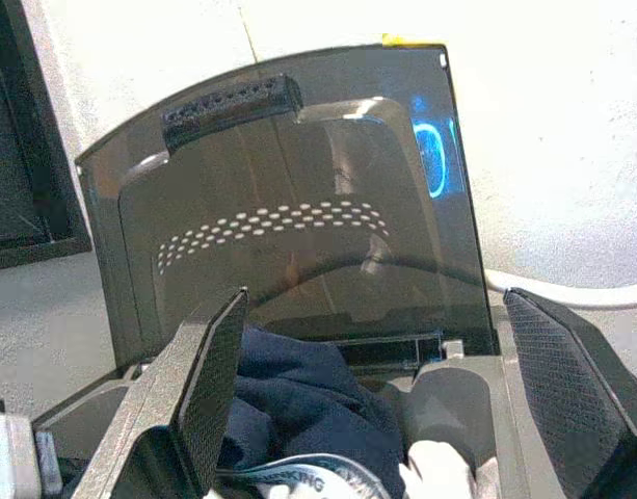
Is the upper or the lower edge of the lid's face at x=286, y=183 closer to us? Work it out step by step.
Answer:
Normal (right, down, forward): x=-0.31, y=0.29, z=-0.91
Result: upper
